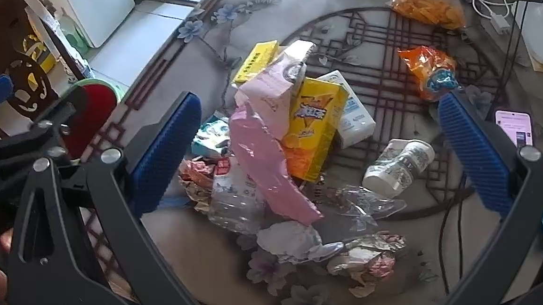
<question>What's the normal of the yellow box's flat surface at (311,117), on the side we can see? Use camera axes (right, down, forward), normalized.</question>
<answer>(-0.50, -0.17, -0.85)</answer>
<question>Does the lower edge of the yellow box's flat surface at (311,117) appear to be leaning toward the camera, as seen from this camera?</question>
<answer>yes</answer>
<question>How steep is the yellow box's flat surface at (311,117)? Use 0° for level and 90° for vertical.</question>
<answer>24 deg</answer>
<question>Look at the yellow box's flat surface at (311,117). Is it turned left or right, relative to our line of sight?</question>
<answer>left</answer>
